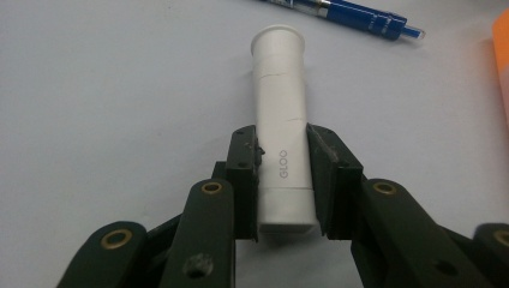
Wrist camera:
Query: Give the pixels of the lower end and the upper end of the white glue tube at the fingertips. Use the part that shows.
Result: (286,232) and (277,25)
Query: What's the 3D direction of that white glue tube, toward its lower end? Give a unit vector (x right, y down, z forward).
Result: x=-0.01, y=0.89, z=-0.47
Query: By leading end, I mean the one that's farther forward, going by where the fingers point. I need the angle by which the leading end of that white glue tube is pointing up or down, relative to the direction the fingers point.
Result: 45 deg up
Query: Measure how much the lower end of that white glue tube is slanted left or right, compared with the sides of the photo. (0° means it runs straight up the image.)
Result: 2 deg right
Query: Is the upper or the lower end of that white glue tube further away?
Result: the upper end
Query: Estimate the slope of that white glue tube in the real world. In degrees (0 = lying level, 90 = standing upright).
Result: 2 deg
